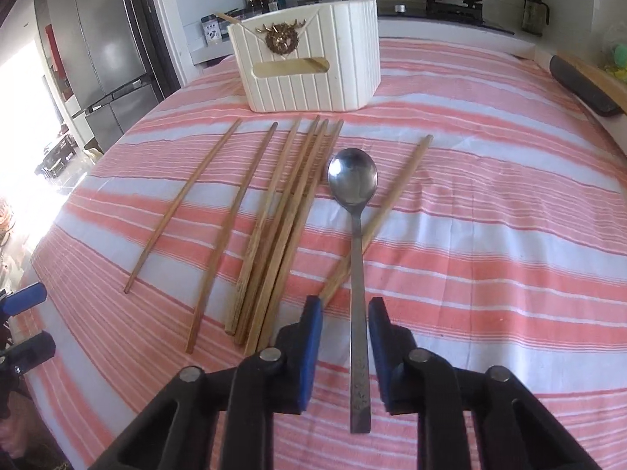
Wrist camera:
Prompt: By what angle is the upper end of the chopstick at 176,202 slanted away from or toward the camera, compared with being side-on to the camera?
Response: away from the camera by 31 degrees

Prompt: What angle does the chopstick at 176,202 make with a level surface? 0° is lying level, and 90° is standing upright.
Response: 0 degrees

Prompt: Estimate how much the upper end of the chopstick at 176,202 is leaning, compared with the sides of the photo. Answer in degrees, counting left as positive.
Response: -34

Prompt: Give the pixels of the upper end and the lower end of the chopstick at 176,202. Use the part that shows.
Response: 241,119 and 125,293

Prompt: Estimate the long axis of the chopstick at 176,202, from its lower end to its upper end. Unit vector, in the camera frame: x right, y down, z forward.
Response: [0.25, -0.79, 0.56]

